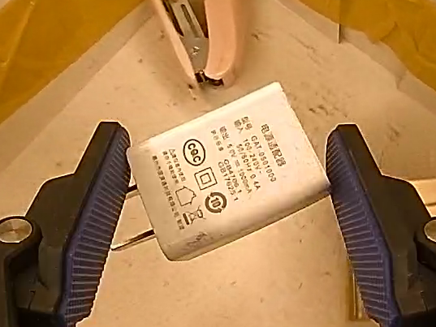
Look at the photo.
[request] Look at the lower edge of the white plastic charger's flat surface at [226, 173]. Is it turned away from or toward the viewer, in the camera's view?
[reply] toward
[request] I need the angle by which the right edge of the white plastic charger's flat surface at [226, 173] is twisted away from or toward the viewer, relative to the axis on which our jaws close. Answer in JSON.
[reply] {"direction": "toward", "degrees": 7}
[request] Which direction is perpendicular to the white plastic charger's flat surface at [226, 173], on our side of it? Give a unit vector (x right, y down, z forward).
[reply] [-0.13, -0.25, -0.96]
